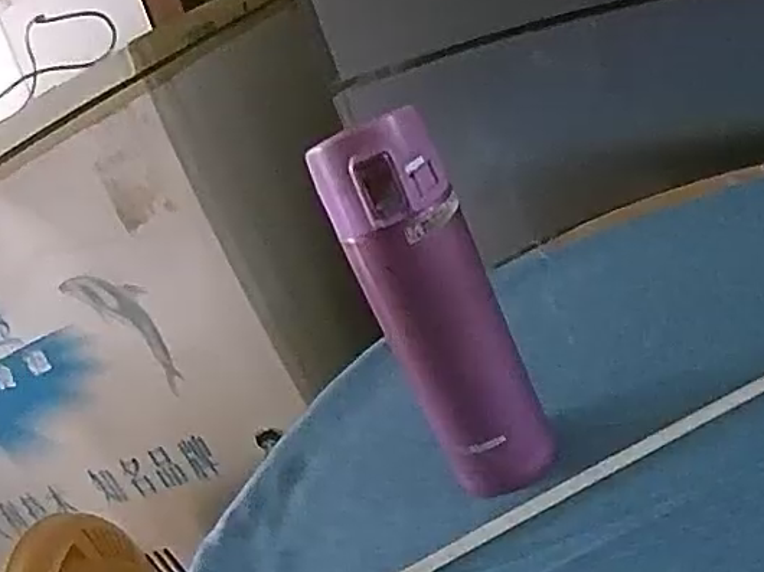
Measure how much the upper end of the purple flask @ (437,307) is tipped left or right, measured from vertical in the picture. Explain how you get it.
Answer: Ends: upper (359,122); lower (522,491)
Result: Left by 24 degrees
